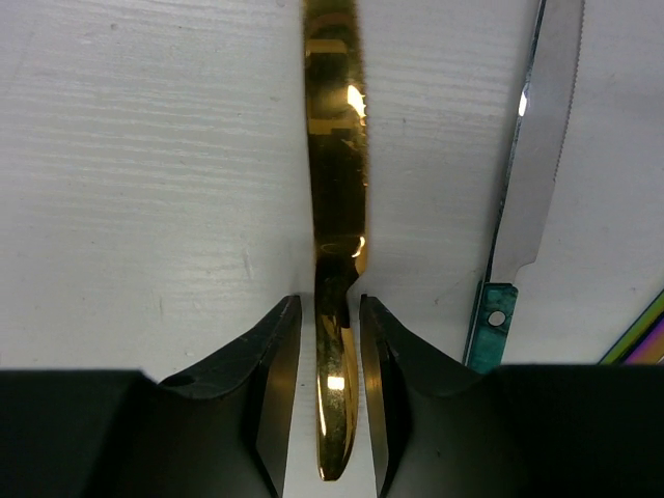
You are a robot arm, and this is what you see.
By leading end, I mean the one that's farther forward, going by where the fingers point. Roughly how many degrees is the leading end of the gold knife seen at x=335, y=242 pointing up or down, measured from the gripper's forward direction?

61 degrees up.

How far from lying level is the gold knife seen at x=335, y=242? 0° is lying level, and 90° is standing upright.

2 degrees.

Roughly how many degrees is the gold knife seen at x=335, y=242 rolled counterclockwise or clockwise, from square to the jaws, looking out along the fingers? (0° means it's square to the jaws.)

1 degree clockwise.

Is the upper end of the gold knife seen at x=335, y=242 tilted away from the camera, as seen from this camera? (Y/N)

N

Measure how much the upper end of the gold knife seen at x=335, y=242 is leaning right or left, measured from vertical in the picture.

0 degrees.

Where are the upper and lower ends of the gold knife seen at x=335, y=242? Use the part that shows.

x=336, y=0 and x=333, y=480

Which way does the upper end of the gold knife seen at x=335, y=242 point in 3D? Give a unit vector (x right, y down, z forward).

x=0.00, y=-0.94, z=-0.35

